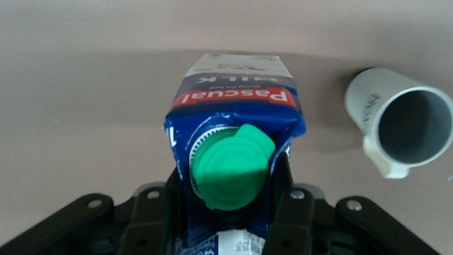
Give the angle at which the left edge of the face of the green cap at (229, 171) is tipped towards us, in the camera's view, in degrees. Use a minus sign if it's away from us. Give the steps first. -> Normal (right, down, forward): [0.07, 0.24, -0.97]
Result: 5
